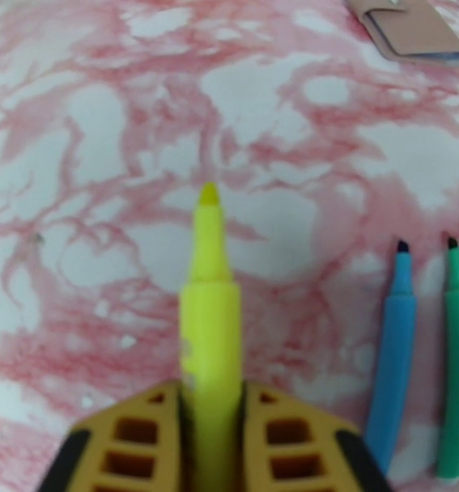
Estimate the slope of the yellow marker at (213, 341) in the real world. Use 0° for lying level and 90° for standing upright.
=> 4°.
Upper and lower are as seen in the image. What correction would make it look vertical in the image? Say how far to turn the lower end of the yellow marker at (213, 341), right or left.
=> Turn it 1° left.
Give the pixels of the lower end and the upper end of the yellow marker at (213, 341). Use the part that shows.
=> (215, 491) and (211, 183)
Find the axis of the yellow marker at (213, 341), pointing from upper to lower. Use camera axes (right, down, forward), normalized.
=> (0.02, 0.98, -0.22)
